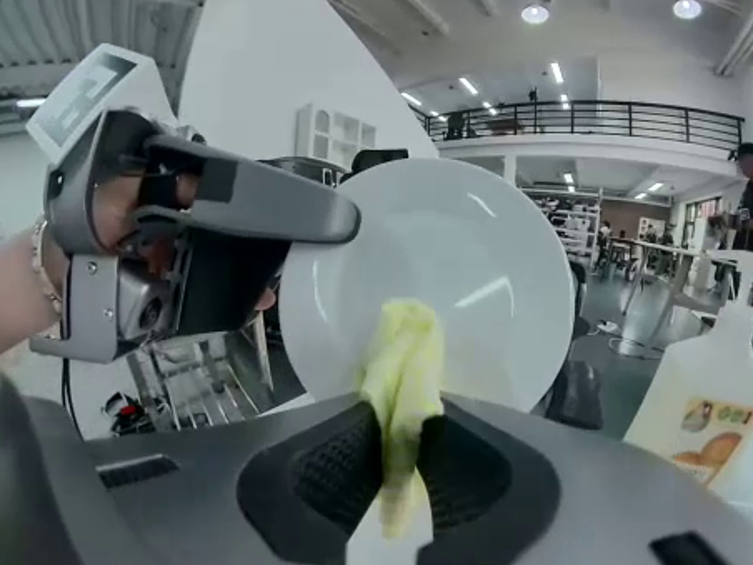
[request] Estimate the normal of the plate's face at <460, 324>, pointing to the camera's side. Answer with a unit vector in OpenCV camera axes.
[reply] (-0.20, -0.19, -0.96)
